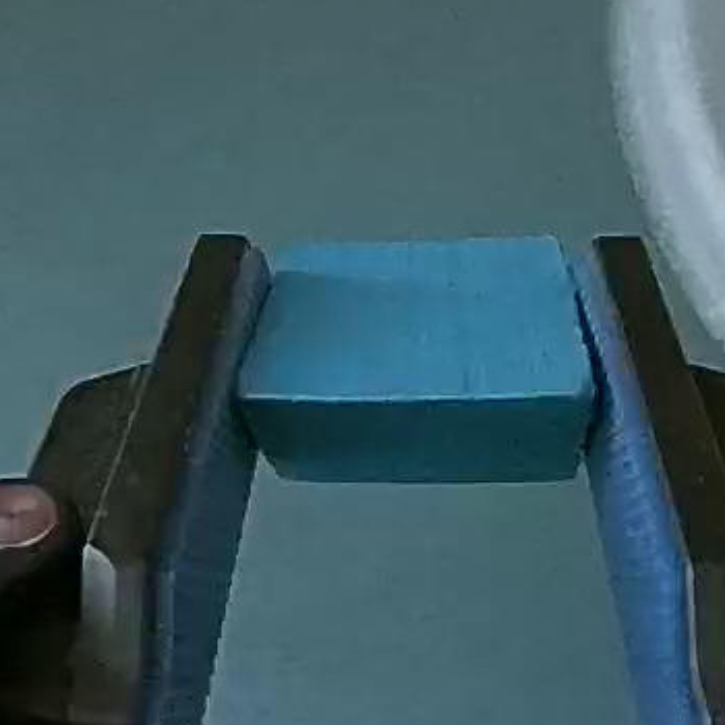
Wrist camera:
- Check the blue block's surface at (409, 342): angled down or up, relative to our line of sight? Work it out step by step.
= Normal (right, down, forward): (-0.08, -0.74, -0.67)
Result: up
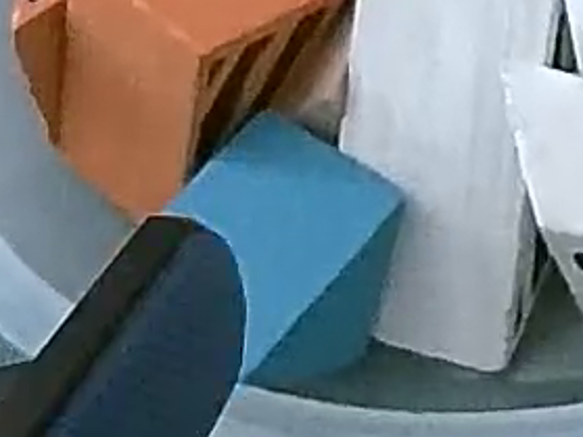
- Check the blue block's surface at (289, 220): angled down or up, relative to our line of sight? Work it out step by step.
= Normal (right, down, forward): (-0.30, -0.54, -0.79)
Result: up
